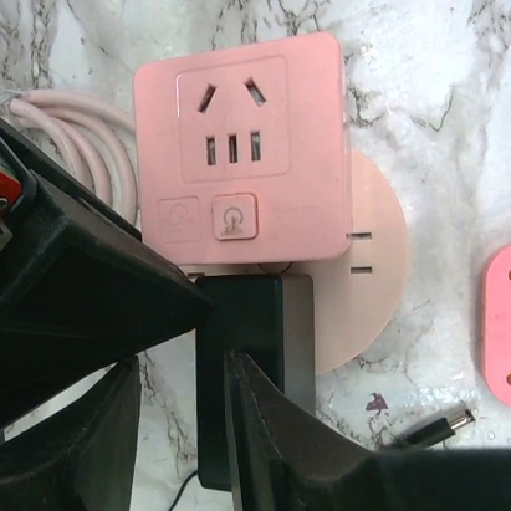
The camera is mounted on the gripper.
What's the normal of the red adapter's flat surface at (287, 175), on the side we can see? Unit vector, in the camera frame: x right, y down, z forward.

x=-0.22, y=0.04, z=-0.97

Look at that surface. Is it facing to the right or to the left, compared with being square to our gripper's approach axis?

left

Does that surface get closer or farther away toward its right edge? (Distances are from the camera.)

closer

